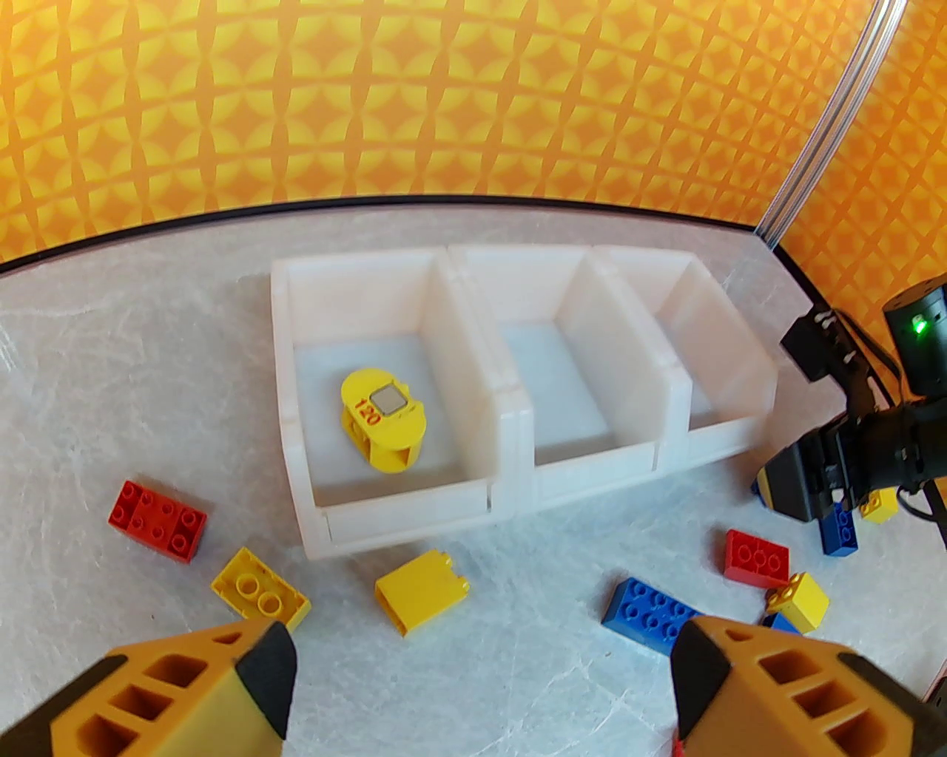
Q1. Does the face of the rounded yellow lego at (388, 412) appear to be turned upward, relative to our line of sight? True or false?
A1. True.

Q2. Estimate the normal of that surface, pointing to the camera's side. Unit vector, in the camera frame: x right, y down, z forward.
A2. [0.20, -0.60, -0.77]

